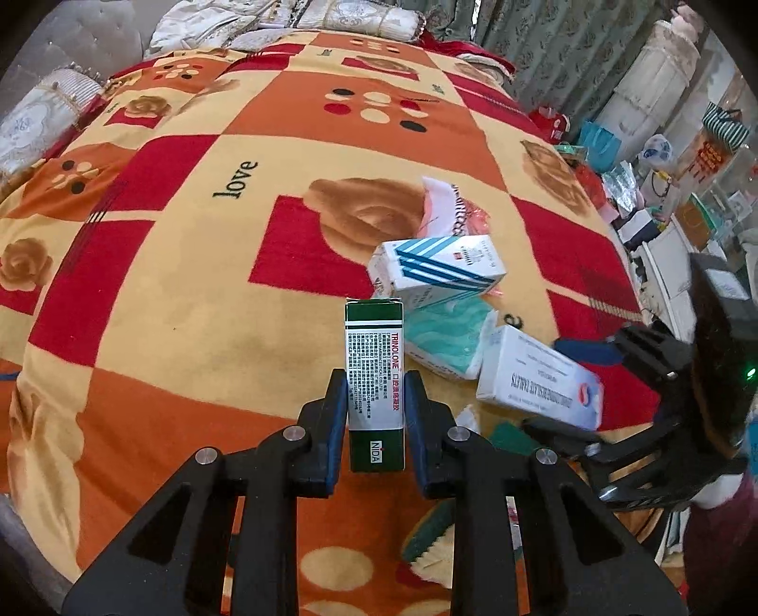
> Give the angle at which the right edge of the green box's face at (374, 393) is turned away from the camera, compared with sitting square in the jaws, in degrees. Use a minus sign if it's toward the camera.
1
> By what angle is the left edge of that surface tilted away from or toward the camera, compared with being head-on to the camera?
Toward by 2°.
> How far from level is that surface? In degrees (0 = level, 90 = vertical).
25°.
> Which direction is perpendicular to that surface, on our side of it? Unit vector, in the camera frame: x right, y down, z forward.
(0.05, -0.08, -1.00)
